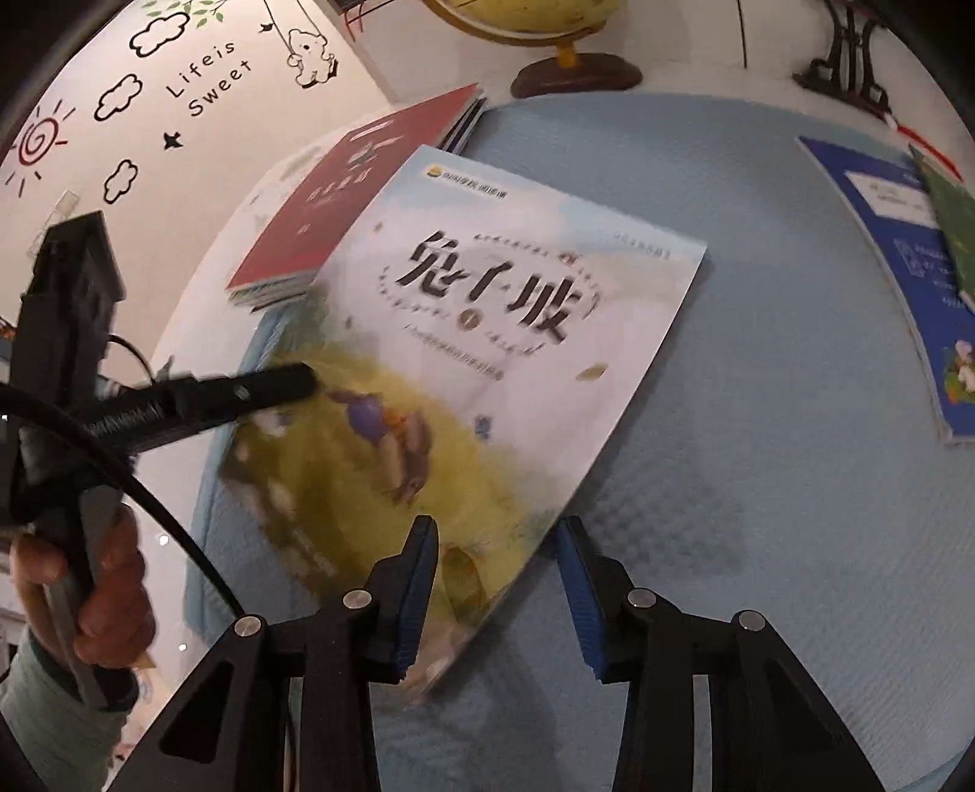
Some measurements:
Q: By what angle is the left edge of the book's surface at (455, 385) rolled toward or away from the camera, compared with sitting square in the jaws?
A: 15° away.
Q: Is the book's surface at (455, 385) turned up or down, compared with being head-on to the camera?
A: Up.
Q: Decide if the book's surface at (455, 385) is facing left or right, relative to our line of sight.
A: Left.
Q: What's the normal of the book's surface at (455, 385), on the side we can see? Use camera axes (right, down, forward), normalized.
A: x=-0.25, y=-0.34, z=-0.90
